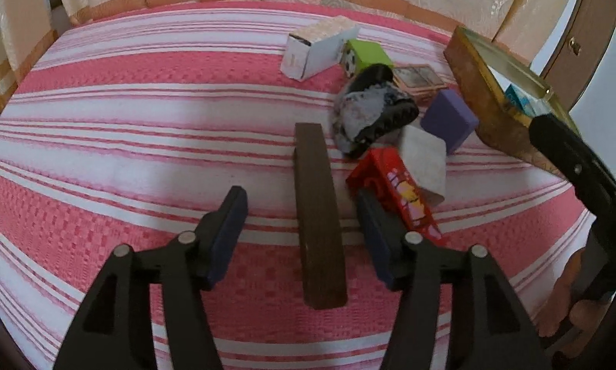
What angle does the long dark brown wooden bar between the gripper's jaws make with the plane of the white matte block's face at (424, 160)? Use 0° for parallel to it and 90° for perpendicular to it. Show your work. Ends: upper (307, 122); lower (326, 309)
Axis, lower to upper (right, down, forward): x=-0.07, y=-0.88, z=0.47
Other normal: x=0.18, y=-0.41, z=-0.89
Result: 4 deg.
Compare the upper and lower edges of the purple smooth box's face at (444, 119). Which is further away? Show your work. Normal (right, down, forward): x=-0.92, y=0.24, z=-0.32
Result: The lower edge.
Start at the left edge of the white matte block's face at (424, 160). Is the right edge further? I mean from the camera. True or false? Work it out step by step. Normal (right, down, forward): x=0.18, y=-0.41, z=-0.89
Result: True.
